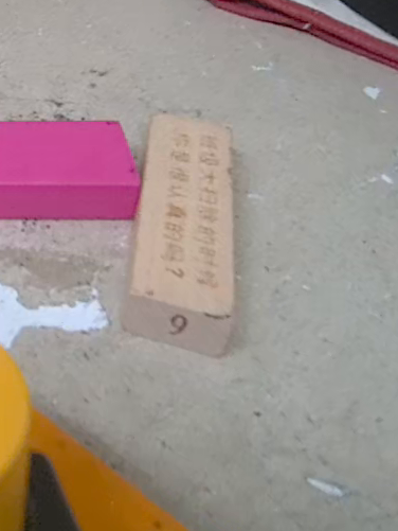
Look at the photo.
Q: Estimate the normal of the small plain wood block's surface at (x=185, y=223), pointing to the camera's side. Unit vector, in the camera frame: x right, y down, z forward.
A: (0.24, -0.67, -0.70)
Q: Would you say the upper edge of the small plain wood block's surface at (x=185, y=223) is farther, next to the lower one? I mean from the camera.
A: yes
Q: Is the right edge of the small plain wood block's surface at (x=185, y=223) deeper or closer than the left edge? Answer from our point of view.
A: deeper
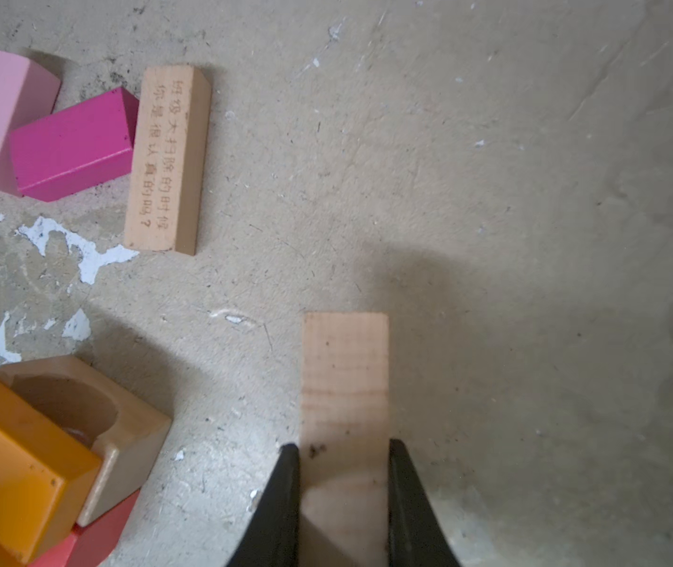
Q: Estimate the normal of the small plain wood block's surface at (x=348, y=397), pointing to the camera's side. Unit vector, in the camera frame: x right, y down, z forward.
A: (-0.04, -0.17, -0.98)
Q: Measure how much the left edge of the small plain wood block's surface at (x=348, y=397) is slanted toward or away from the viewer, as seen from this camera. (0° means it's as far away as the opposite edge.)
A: 0°
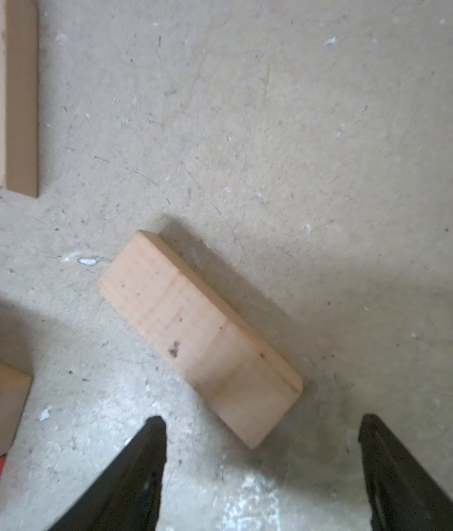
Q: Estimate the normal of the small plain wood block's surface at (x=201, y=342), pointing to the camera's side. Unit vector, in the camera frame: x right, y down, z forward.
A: (-0.22, -0.04, -0.98)
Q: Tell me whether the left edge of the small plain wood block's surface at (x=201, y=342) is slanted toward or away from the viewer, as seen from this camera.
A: away
